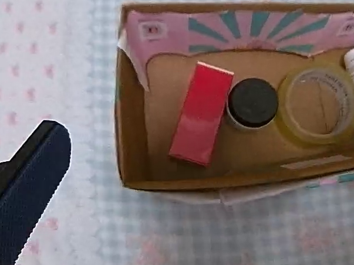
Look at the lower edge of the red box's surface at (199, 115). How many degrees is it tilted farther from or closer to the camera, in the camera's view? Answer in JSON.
{"direction": "closer", "degrees": 10}
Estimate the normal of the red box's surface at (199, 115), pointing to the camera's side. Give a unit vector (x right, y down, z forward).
x=-0.01, y=-0.13, z=-0.99
